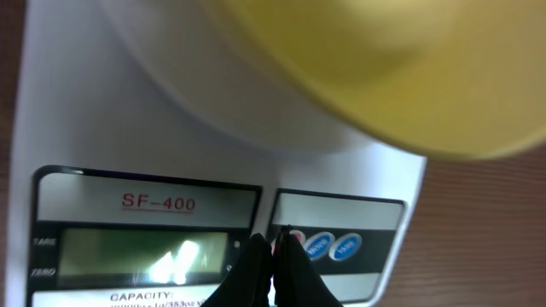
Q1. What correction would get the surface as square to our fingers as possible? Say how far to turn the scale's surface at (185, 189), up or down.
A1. turn it 10° down

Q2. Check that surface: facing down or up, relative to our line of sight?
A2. down

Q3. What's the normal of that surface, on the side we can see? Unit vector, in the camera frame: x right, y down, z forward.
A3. (0.33, 0.26, -0.91)

